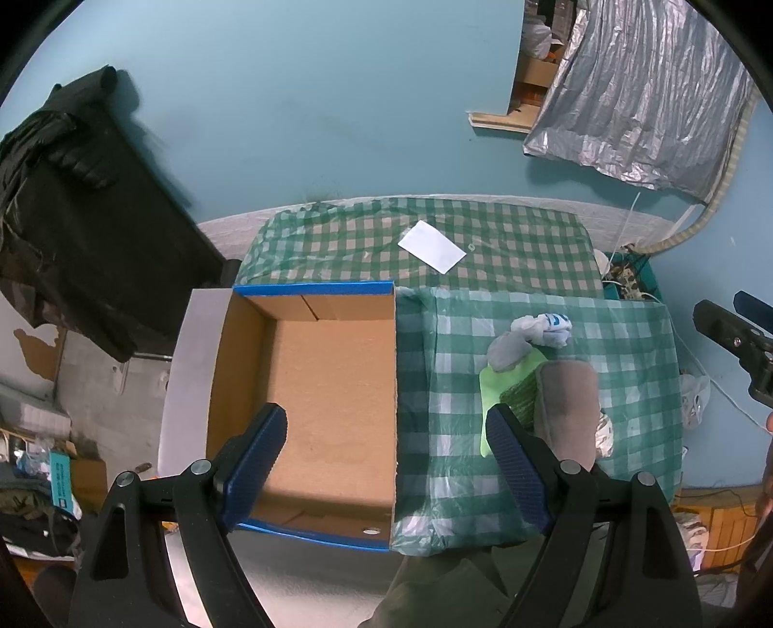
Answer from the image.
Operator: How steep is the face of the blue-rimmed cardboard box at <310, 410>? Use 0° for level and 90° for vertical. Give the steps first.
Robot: Normal (right, down, forward): (-0.06, -0.42, -0.91)
Up: (-0.06, -0.42, -0.91)
Result: 0 degrees
